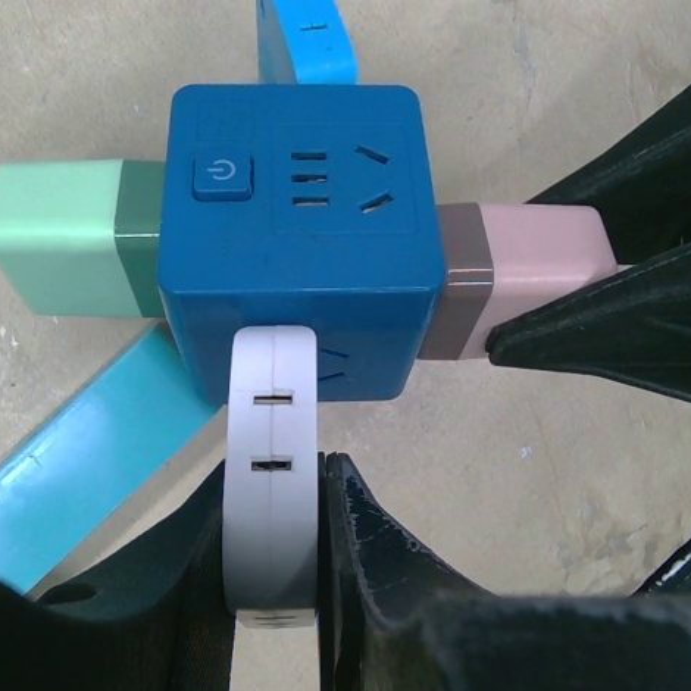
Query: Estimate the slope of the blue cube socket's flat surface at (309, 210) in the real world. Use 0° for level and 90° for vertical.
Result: 36 deg
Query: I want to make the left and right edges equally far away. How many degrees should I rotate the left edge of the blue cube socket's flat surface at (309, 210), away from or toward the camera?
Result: 0 deg
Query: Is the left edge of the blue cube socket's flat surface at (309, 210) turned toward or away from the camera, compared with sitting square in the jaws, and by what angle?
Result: 1 deg toward
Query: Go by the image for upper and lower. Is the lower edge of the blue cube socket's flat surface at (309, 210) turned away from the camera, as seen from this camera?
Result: nope
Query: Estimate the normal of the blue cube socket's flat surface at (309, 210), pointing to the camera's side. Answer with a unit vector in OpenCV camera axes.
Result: (0.05, -0.46, -0.89)
